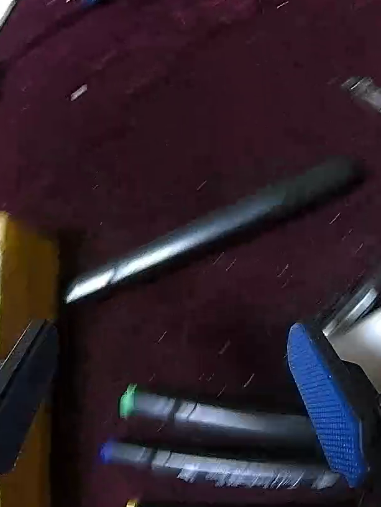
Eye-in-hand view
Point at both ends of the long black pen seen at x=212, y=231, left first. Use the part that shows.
x=60, y=295 and x=362, y=164
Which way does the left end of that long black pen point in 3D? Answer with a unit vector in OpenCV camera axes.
x=-0.88, y=0.37, z=0.28
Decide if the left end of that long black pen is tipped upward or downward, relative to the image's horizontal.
Downward.
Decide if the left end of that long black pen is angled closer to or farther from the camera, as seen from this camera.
Farther from the camera.
